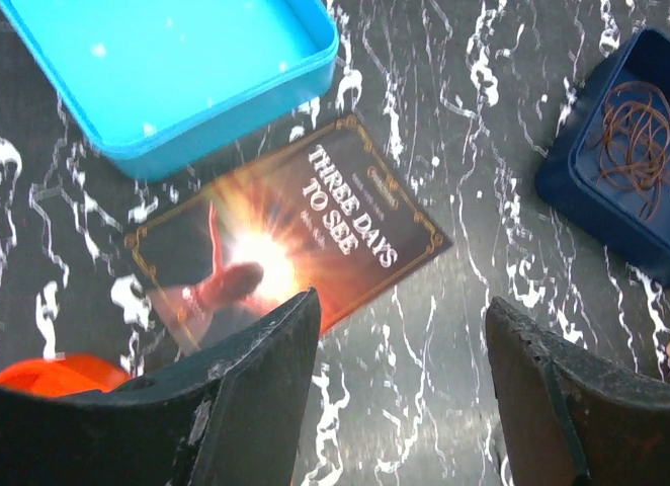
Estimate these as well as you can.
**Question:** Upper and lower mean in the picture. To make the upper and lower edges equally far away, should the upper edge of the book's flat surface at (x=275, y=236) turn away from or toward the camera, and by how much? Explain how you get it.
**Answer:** Normal (right, down, forward): (0.06, -0.22, -0.97)
Result: Turn it toward the camera by 14°.

